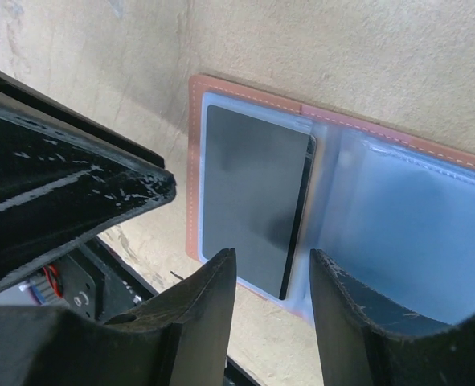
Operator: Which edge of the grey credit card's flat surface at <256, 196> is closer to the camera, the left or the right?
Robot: The right edge.
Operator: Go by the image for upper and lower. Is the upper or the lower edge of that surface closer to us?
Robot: The upper edge.
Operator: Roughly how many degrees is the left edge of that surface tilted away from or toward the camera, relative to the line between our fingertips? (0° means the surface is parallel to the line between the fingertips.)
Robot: Away from the camera by 33 deg.
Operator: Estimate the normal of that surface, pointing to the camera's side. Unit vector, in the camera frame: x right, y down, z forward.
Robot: x=-0.62, y=0.30, z=-0.73
